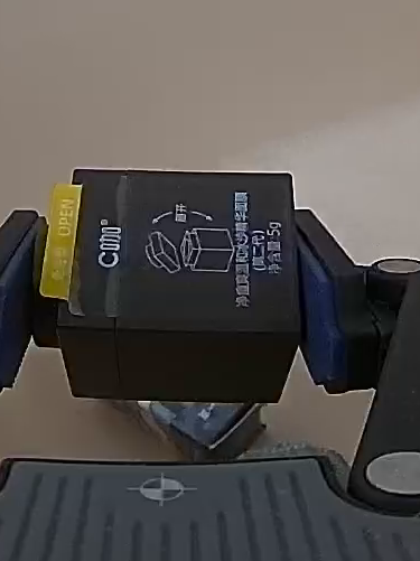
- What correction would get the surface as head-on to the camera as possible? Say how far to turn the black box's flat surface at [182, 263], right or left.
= Turn it left by 3°.
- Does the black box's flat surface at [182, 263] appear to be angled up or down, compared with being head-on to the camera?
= Up.
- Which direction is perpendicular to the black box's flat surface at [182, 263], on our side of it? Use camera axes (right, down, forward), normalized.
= [0.07, -0.43, -0.90]
